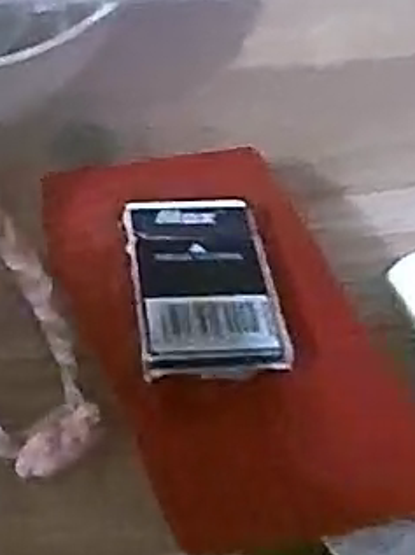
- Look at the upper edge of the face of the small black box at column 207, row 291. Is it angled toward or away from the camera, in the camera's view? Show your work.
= Normal (right, down, forward): x=0.08, y=-0.76, z=-0.65
Result: away from the camera
